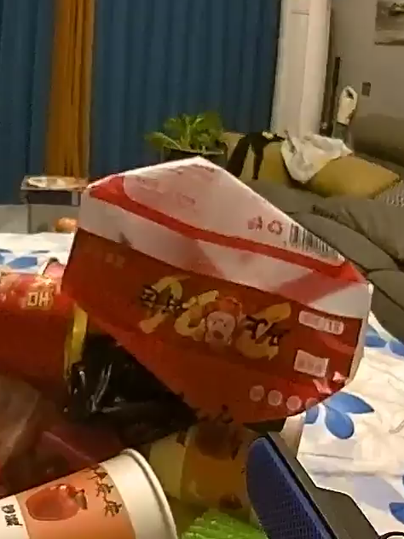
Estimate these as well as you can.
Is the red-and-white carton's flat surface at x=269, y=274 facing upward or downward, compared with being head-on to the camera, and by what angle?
Up by 12 deg

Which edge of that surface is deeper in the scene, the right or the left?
Right

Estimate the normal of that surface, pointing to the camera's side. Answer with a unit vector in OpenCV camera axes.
(0.15, -0.20, -0.97)

